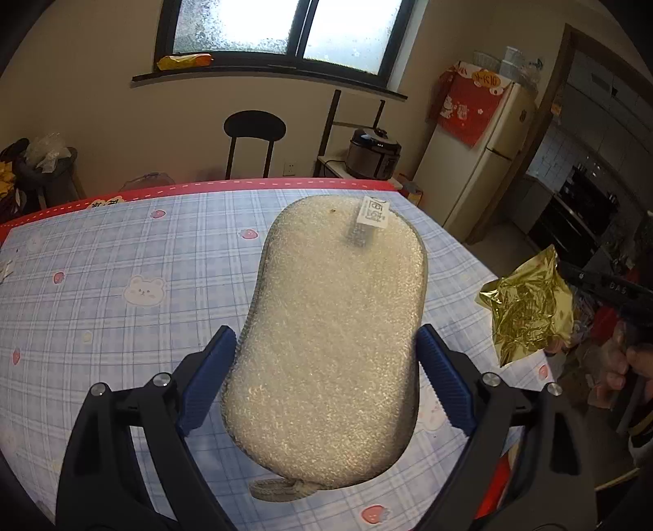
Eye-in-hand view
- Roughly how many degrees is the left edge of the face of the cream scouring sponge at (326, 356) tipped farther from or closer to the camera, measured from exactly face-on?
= 4° closer to the camera
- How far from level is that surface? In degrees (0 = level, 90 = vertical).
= 15°
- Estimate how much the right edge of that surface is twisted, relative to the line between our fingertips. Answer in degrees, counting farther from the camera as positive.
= 3
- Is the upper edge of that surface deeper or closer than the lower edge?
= deeper
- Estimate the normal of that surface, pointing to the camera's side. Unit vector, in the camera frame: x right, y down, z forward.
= x=0.06, y=-0.52, z=-0.85
